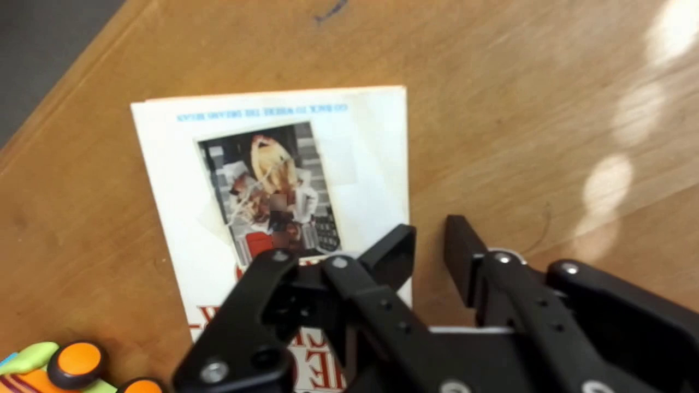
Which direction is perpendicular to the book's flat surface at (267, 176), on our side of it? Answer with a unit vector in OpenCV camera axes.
x=-0.17, y=0.30, z=-0.94
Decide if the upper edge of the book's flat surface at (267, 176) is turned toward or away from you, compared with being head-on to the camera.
Toward
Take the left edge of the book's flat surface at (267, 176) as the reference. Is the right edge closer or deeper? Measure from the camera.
Closer
